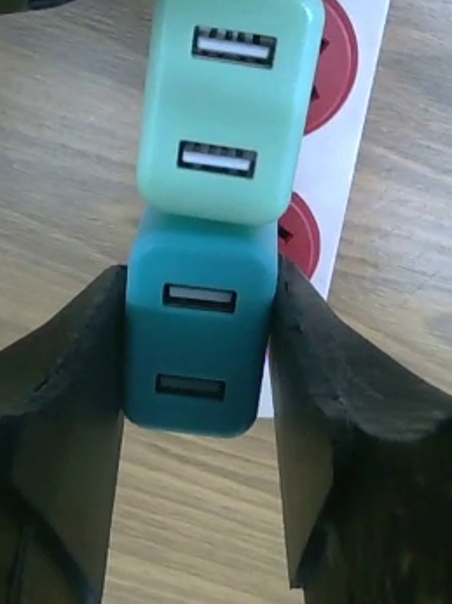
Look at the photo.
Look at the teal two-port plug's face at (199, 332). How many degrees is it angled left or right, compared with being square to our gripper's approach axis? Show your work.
Normal (right, down, forward): (-0.07, 0.43, -0.90)
Fingers: (-0.01, -0.86, 0.51)
Result: 5° left
